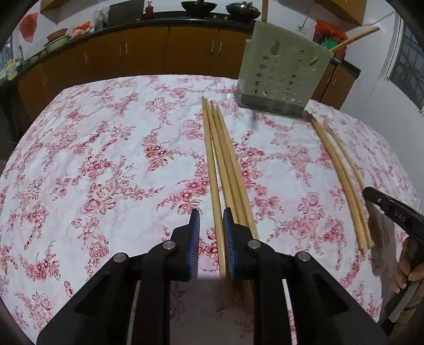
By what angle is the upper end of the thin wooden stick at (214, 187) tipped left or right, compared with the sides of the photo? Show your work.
Ends: upper (203, 96); lower (224, 278)
Result: Left by 7°.
